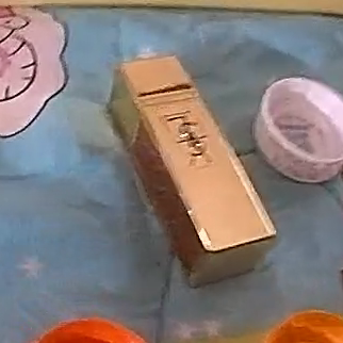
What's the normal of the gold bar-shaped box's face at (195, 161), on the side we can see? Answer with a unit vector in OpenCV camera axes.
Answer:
x=0.21, y=-0.56, z=-0.80
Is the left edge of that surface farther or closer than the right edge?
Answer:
closer
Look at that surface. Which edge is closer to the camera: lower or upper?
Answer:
the lower edge
